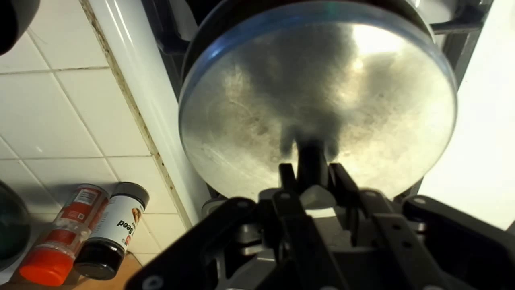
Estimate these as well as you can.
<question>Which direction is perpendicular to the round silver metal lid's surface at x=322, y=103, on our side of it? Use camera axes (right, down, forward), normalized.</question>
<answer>(-0.09, 0.68, -0.73)</answer>
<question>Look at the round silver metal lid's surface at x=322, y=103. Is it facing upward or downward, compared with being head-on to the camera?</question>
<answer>down</answer>
